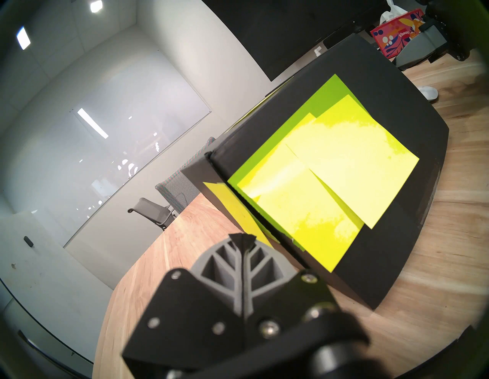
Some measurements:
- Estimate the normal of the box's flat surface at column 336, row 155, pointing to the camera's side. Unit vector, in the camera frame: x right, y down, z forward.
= x=0.10, y=-0.12, z=-0.99
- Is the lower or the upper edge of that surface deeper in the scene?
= Upper.
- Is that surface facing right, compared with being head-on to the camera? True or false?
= True.
